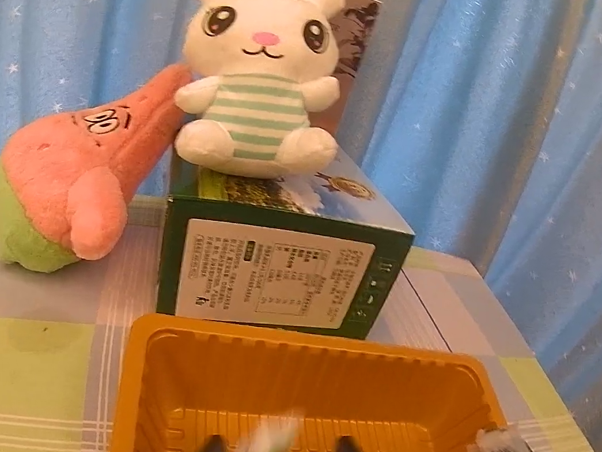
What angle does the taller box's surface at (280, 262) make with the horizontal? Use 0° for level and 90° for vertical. 86 degrees
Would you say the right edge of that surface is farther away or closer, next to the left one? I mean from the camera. farther away
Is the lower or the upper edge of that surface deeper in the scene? lower
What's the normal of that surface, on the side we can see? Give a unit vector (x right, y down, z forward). [0.24, 0.46, -0.86]
